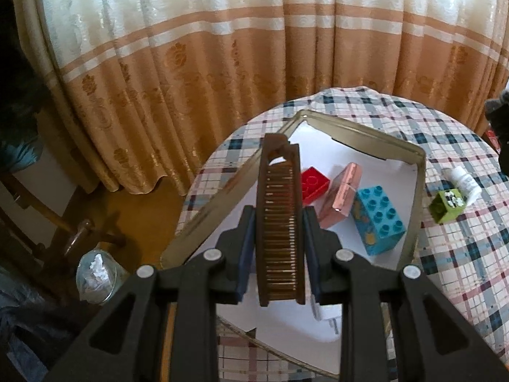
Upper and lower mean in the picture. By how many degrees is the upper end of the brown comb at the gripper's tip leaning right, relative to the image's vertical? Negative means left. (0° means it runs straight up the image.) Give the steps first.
Ends: upper (279, 133); lower (279, 306)
Result: 0

